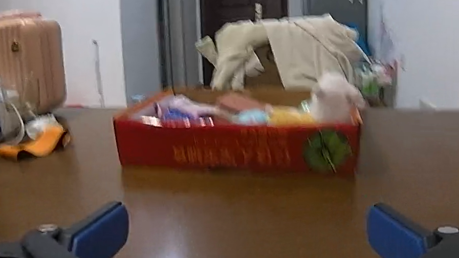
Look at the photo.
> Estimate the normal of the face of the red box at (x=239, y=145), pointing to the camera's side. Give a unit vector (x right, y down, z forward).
(-0.23, 0.33, -0.92)
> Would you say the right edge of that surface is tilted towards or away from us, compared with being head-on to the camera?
towards
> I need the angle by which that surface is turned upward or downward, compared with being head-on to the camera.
22° down
